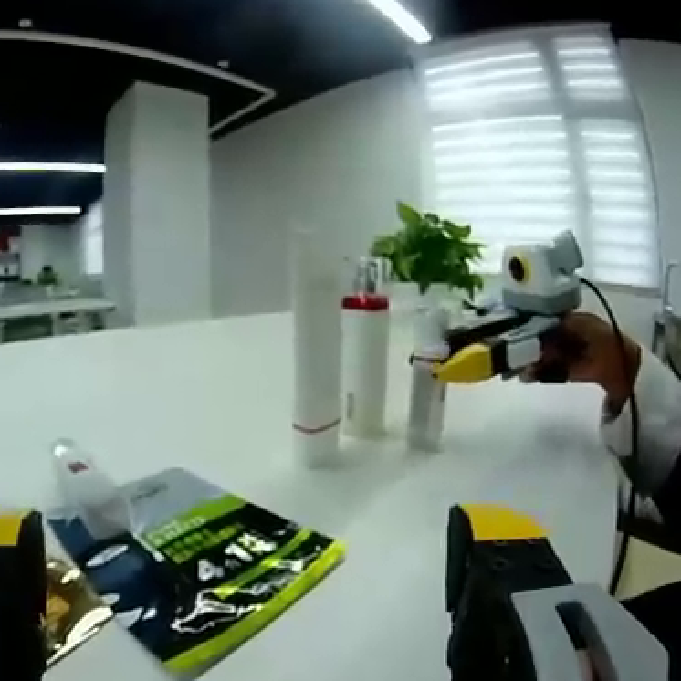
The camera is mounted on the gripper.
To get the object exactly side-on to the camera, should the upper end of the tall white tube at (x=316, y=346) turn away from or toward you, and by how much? turn it 11° away from me
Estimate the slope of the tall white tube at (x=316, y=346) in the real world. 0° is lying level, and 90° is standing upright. 88°
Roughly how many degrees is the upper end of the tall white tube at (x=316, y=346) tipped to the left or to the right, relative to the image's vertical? 2° left
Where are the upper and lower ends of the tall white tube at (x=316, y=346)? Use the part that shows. (x=310, y=228) and (x=317, y=464)
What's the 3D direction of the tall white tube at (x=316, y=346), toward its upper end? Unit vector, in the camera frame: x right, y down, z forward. x=-0.02, y=-0.99, z=-0.15
